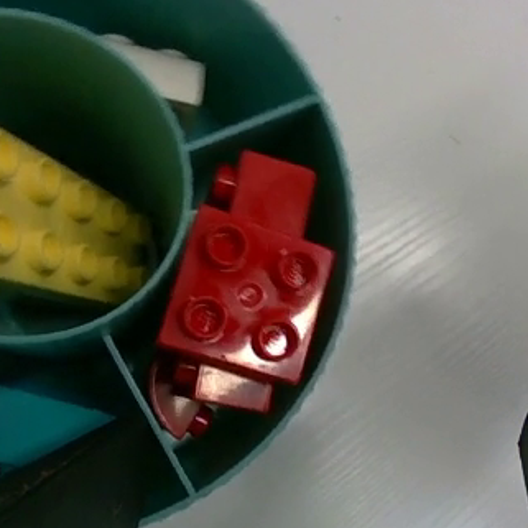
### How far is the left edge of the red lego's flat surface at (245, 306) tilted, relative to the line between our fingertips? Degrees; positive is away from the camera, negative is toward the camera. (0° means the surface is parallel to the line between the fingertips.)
-24

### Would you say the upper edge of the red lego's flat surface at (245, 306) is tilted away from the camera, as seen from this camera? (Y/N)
Y

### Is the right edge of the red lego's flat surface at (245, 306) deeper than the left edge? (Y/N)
Y

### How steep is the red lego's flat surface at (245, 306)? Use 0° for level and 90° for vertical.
4°

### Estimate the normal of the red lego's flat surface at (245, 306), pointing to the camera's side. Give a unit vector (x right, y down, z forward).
x=0.26, y=-0.22, z=-0.94

